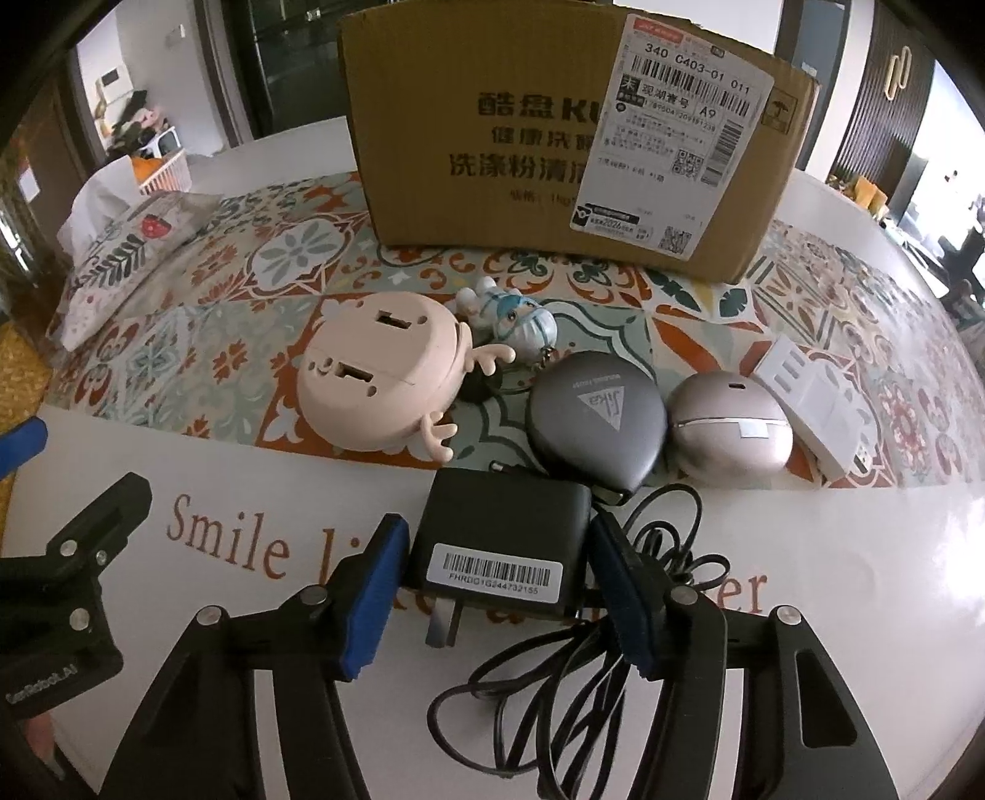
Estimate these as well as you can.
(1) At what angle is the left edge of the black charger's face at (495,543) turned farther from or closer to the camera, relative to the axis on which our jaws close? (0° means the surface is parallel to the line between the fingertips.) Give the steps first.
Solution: Normal (right, down, forward): x=-0.05, y=-0.56, z=-0.83
Line between the fingertips: x=1.00, y=0.00, z=-0.01
Result: Farther by 3 degrees.
